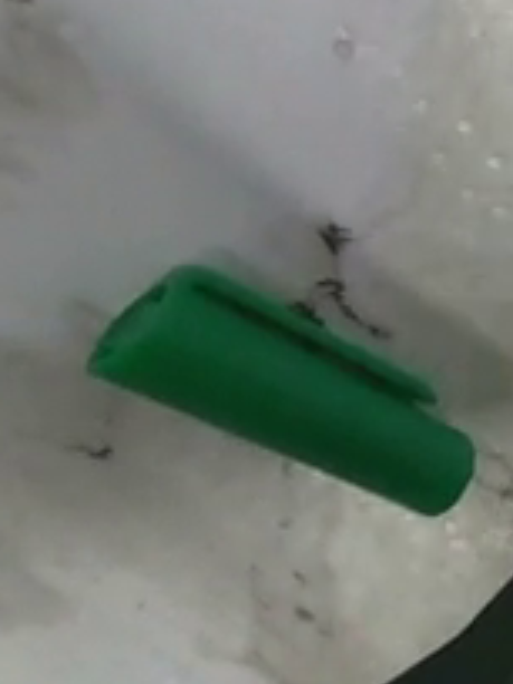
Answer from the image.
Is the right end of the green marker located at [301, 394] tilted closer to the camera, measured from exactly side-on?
No.
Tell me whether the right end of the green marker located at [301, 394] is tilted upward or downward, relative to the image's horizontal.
Down.
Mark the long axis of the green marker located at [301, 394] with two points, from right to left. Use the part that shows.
[471, 477] and [118, 304]
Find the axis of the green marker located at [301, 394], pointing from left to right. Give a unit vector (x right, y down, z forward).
x=0.82, y=0.43, z=0.39
